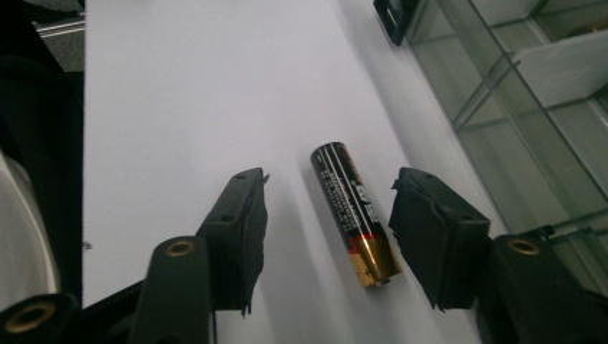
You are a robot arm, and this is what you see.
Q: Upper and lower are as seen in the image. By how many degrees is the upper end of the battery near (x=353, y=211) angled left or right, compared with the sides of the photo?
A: left by 22 degrees
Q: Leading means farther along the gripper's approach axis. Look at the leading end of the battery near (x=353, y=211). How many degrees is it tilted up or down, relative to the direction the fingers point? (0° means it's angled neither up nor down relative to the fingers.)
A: up by 47 degrees
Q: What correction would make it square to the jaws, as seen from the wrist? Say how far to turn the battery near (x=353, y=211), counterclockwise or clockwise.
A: turn it clockwise by 24 degrees
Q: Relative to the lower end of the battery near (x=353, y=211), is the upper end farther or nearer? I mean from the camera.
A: farther
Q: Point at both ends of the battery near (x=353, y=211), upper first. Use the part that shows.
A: (x=326, y=143) and (x=382, y=284)
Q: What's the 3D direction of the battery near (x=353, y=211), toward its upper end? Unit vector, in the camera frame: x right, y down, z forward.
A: [-0.30, -0.86, 0.40]
